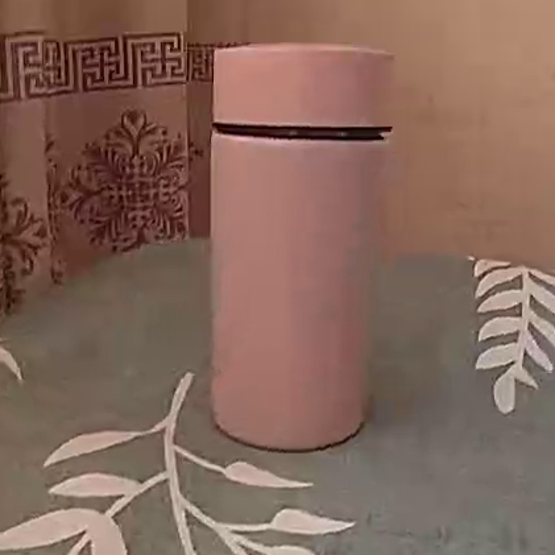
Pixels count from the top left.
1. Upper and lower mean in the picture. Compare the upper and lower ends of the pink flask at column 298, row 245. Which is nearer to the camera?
Upper.
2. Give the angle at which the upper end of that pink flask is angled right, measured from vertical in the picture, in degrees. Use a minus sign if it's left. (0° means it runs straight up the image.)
3
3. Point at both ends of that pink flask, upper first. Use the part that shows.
column 308, row 44 and column 290, row 450
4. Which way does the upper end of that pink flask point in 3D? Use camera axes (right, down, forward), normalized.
x=0.02, y=-0.96, z=-0.29
